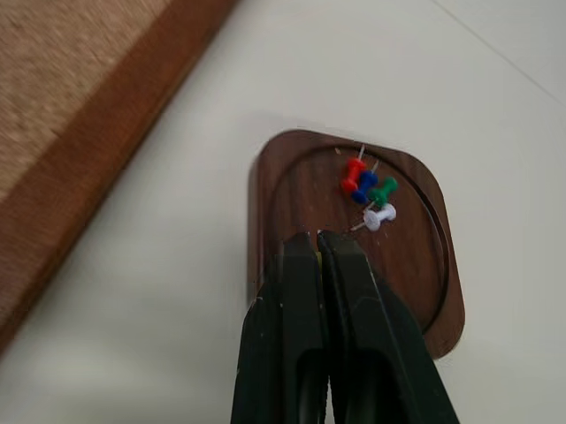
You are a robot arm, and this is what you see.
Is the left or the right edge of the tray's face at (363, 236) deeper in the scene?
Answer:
right
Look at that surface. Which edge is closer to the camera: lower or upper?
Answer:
lower
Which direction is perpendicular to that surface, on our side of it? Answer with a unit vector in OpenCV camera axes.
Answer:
[0.40, -0.31, -0.86]
